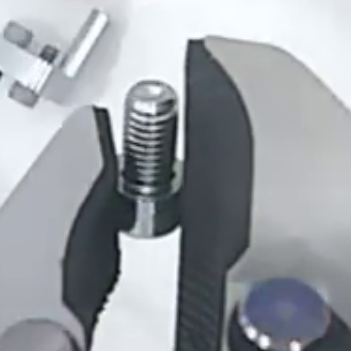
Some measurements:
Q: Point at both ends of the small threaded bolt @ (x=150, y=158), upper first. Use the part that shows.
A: (x=150, y=79) and (x=151, y=239)
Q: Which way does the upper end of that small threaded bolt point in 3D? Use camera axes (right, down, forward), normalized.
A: [0.00, -0.97, -0.25]
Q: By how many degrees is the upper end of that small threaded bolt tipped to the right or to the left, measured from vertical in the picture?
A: 0°
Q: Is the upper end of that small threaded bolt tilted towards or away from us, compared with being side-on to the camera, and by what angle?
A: 13° towards
